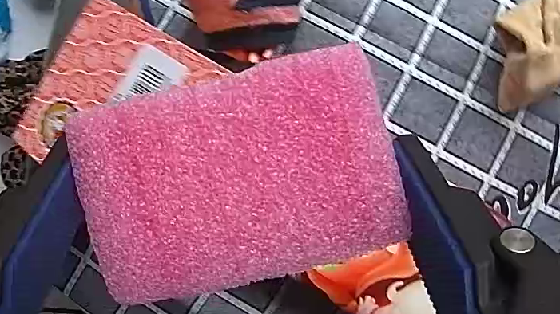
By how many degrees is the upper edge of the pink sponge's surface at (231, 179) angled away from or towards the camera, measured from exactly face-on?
Towards by 5 degrees.
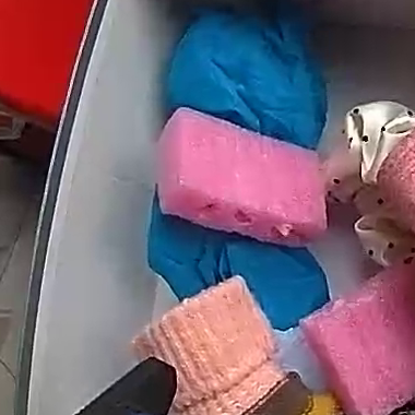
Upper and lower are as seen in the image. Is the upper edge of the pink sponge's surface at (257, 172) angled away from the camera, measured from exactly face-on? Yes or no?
Yes.
